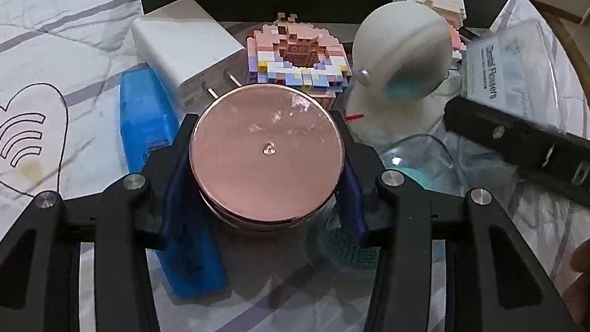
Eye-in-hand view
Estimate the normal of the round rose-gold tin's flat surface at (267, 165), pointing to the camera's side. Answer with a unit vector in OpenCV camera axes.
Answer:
x=0.18, y=-0.27, z=-0.95
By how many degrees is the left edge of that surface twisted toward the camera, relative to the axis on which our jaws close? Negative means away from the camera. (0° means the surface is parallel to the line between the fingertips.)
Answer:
4
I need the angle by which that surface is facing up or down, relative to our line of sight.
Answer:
15° up
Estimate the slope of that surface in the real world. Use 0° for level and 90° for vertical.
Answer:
5°
